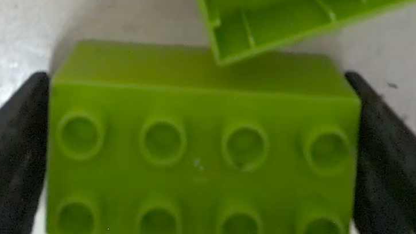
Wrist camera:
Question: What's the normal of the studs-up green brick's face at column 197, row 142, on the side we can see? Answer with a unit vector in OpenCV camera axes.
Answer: [0.01, 0.49, -0.87]

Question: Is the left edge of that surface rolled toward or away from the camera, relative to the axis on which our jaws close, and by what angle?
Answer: 1 deg away

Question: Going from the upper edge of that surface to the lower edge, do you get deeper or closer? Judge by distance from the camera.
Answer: deeper

